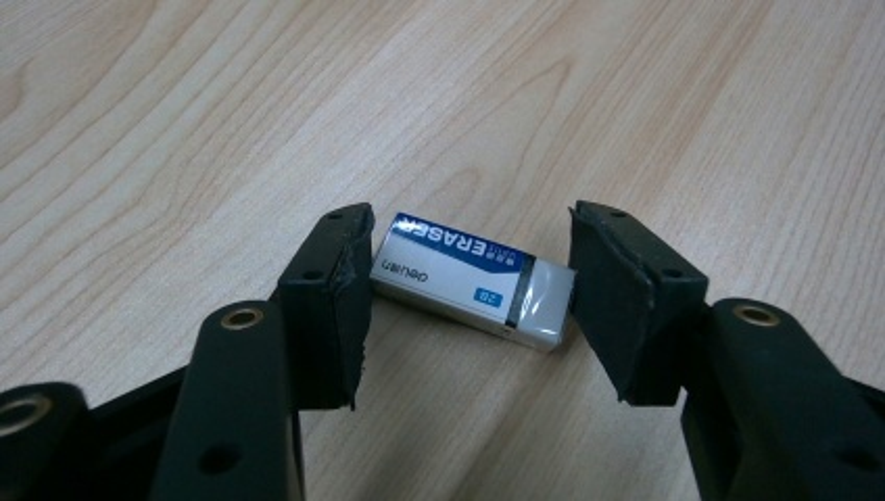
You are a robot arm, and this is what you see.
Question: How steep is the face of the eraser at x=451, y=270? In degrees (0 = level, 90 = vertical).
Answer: 7°

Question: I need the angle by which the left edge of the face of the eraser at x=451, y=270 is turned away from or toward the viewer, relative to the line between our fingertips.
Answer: 4° away from the viewer

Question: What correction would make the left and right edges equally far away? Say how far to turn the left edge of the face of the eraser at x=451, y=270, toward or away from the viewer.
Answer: turn it 3° toward the viewer

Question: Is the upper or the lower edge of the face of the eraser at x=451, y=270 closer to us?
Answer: the lower edge

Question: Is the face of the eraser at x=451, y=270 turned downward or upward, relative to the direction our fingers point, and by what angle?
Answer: 34° upward

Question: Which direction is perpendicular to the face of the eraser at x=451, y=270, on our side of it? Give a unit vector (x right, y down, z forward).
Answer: (-0.07, -0.29, -0.96)

